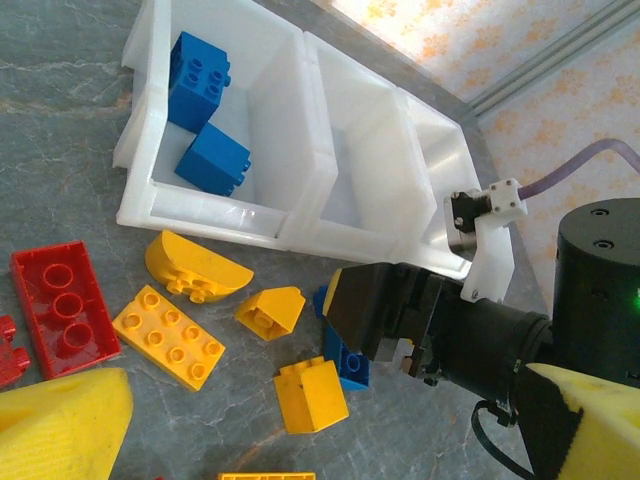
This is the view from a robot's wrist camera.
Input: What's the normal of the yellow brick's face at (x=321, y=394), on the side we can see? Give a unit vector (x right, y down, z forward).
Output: (0.61, -0.38, -0.69)
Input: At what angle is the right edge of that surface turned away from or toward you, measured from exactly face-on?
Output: 38 degrees away from me
